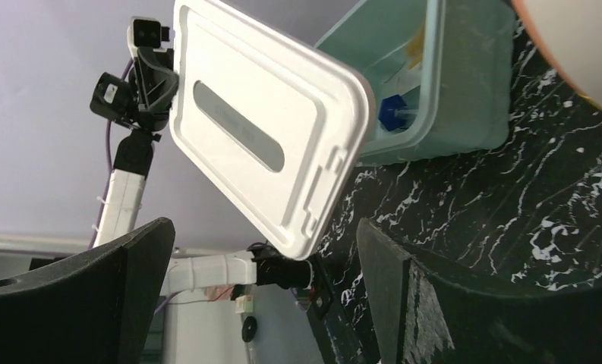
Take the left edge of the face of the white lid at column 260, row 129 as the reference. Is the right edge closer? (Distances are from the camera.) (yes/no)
yes

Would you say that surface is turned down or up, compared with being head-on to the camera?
down

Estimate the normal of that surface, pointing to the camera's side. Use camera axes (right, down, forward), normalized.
x=-0.73, y=0.26, z=-0.63

